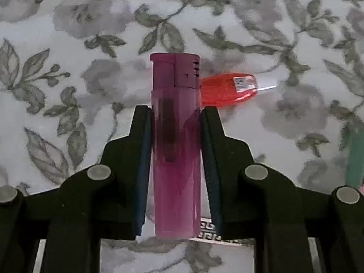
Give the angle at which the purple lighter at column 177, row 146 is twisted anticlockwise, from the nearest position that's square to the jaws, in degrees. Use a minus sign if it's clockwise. 0
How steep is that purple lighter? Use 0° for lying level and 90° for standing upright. 22°
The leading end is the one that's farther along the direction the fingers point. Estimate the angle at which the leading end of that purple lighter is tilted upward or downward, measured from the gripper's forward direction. 70° upward
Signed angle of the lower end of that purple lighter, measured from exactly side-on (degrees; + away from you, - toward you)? 17
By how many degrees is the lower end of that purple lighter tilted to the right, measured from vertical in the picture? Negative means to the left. 0
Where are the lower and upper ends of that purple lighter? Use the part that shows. column 177, row 239 and column 178, row 53
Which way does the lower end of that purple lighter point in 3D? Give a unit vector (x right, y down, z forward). (-0.01, 0.97, 0.24)
